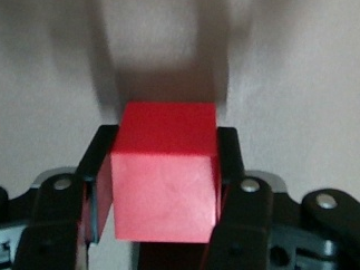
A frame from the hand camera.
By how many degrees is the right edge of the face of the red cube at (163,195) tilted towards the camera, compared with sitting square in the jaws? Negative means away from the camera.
3
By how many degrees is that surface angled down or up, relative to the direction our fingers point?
5 degrees down
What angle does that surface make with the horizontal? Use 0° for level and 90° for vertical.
12 degrees
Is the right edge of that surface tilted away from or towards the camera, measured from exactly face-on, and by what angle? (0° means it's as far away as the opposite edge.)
8 degrees towards
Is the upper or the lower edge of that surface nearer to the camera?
upper
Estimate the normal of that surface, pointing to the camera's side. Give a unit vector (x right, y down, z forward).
(-0.09, 0.45, -0.89)
